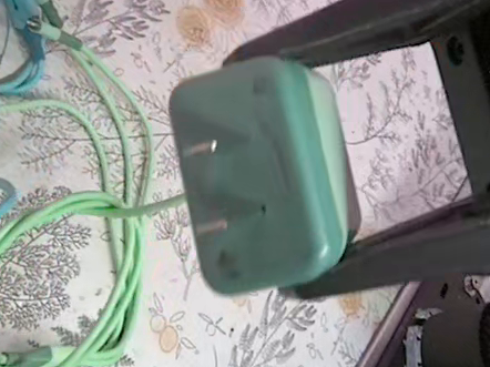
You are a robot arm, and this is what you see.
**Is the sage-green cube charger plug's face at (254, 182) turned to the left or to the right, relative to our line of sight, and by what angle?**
20 degrees to the left.

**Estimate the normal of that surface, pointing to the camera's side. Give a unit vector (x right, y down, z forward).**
[-0.35, 0.08, -0.93]

